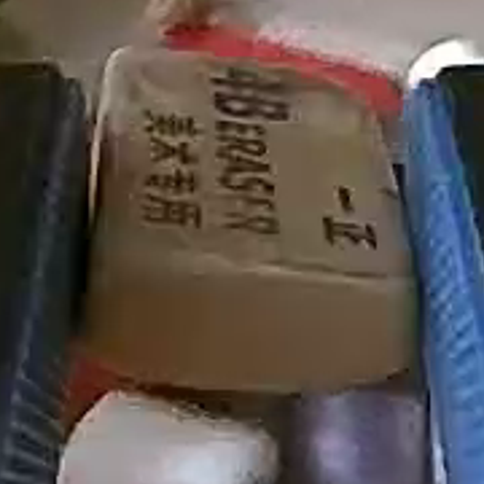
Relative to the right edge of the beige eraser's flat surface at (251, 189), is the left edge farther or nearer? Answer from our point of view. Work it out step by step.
Normal (right, down, forward): x=0.19, y=-0.75, z=-0.63
Result: nearer
